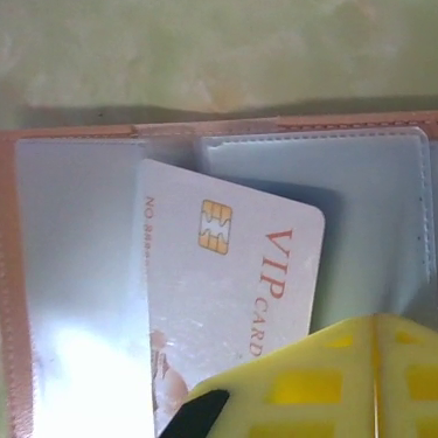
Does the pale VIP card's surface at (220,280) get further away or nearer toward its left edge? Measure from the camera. further away
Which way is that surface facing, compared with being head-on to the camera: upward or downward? downward
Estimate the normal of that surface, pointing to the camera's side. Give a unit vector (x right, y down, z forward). [-0.62, 0.17, -0.76]
